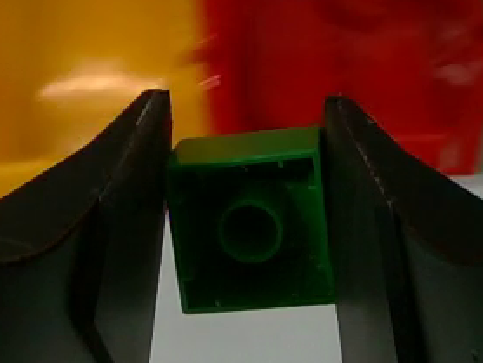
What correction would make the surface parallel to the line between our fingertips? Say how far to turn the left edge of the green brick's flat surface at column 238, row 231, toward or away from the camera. Turn it 1° toward the camera.
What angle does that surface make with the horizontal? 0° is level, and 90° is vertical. 22°.
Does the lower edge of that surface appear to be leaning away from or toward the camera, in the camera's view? Away from the camera.
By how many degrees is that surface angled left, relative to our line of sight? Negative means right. 2
